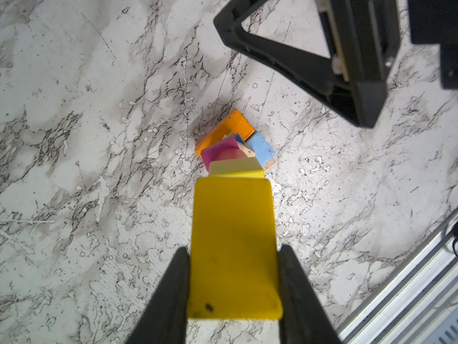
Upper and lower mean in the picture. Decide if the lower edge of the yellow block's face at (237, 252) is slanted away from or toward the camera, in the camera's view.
toward the camera
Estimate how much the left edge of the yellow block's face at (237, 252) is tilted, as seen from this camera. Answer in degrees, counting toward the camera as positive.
0
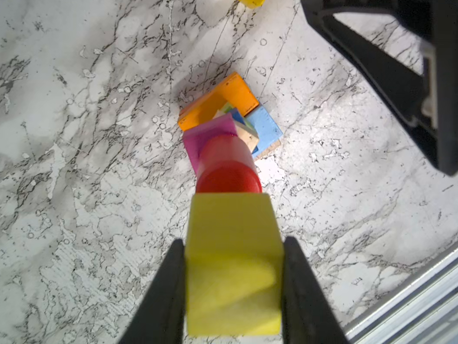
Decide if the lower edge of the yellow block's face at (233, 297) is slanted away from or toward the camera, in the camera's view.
away from the camera
